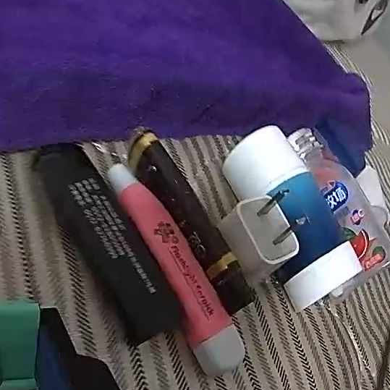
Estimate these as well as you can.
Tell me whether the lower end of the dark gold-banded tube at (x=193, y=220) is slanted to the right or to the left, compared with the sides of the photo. Right
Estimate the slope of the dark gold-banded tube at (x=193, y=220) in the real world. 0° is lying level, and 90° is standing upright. 2°
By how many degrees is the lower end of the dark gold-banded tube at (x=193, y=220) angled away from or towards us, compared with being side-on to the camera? Towards by 14°
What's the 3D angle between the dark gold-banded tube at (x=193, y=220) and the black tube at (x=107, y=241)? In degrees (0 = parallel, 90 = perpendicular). 3°
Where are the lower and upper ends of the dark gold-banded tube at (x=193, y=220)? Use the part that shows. (x=244, y=307) and (x=135, y=137)
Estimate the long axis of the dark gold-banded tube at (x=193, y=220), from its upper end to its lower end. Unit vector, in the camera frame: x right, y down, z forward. (0.56, 0.78, -0.28)
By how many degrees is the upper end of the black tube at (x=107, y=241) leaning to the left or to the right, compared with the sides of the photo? Left by 30°
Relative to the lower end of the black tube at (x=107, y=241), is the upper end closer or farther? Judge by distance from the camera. Farther
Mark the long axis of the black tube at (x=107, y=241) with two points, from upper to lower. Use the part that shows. (x=49, y=145) and (x=161, y=339)
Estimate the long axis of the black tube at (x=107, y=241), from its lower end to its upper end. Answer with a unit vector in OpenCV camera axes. (-0.56, -0.79, 0.24)
